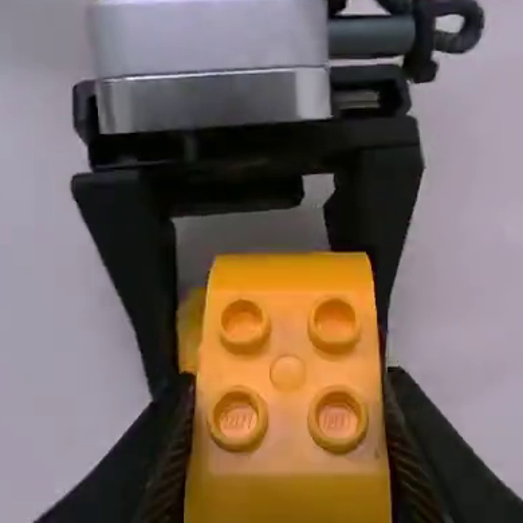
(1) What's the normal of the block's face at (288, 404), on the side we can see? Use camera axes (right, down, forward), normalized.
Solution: (-0.08, -0.49, -0.87)
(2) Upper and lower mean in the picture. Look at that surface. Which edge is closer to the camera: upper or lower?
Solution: the lower edge
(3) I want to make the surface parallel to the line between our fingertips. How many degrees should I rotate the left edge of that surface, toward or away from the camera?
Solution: turn it toward the camera by 1 deg
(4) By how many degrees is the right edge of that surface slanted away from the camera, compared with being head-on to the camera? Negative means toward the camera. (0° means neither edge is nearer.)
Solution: -2
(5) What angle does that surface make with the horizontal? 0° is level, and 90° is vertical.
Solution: 8 deg
